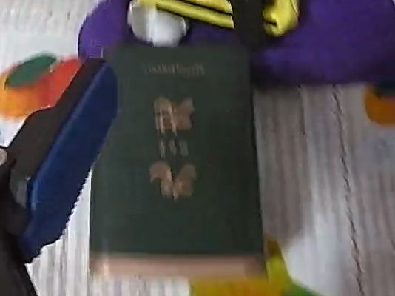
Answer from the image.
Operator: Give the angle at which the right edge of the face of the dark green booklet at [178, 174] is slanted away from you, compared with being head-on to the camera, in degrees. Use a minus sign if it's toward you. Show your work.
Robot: Normal (right, down, forward): (0.00, -0.25, -0.97)
Result: -2
